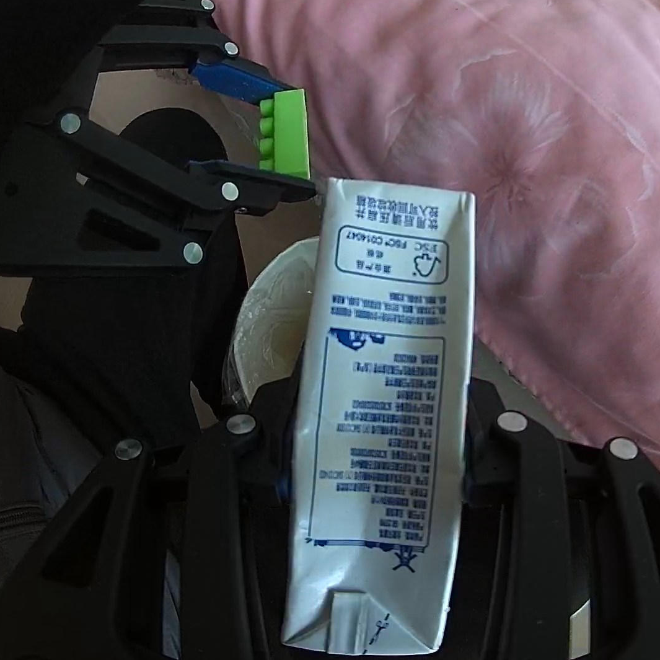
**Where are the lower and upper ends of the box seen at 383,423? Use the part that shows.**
355,655 and 404,182

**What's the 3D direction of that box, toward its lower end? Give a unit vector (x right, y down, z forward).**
x=-0.13, y=0.98, z=-0.15

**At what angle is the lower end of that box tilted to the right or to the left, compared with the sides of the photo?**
6° left.

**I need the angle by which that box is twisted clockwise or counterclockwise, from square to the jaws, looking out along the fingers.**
7° CW.

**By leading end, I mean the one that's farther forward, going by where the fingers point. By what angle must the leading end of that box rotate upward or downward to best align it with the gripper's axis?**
Turn it 55° down.

